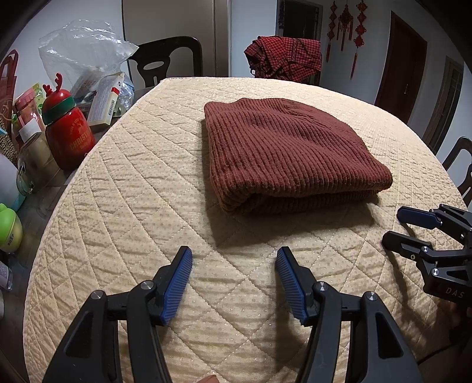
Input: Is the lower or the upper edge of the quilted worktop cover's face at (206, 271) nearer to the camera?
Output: Lower.
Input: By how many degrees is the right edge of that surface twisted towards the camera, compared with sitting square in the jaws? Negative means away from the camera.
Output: 0
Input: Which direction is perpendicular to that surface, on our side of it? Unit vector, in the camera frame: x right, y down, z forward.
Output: [0.02, -0.67, -0.74]
